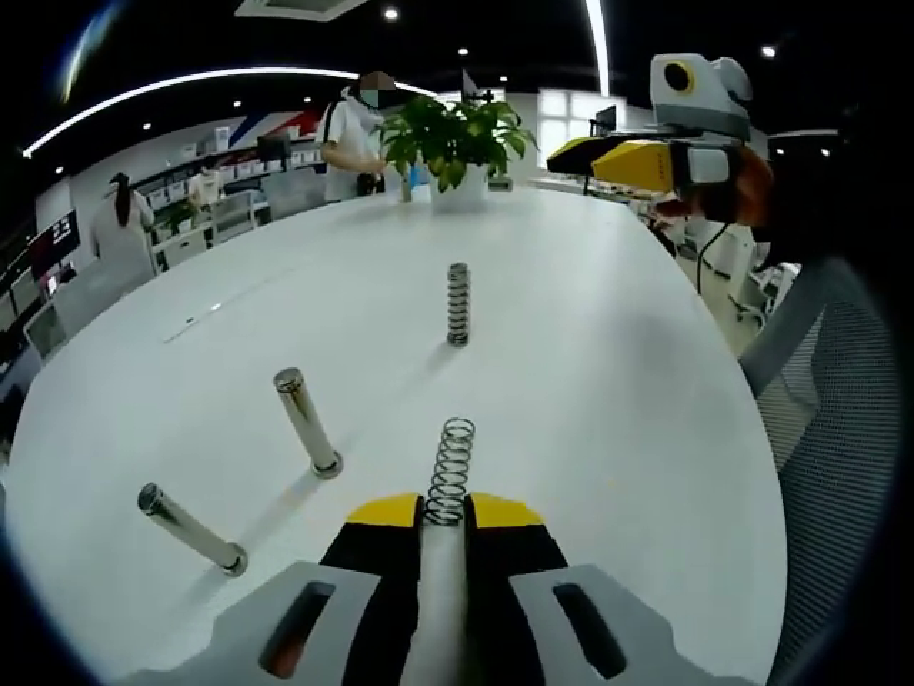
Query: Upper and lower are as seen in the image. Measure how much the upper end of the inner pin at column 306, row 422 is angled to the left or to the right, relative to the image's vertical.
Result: left by 25 degrees
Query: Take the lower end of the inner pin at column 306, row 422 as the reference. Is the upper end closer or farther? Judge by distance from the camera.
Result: closer
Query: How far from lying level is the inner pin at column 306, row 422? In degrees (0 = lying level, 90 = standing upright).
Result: 89 degrees
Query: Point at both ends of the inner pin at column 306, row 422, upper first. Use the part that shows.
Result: column 283, row 369 and column 332, row 473
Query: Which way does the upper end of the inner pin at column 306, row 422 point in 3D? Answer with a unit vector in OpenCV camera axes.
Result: (0.02, -0.83, -0.56)
